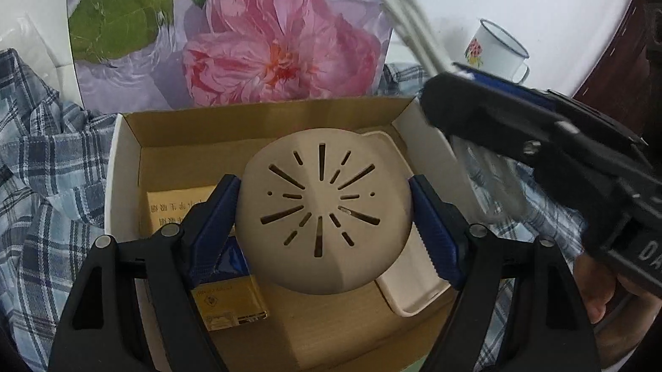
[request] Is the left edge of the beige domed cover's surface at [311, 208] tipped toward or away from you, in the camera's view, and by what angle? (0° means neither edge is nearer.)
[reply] away from me by 6 deg
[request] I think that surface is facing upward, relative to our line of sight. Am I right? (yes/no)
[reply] yes
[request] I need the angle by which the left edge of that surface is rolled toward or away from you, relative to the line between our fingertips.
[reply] away from me by 4 deg
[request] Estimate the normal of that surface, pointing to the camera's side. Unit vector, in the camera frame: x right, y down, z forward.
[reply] x=-0.03, y=-0.49, z=-0.87
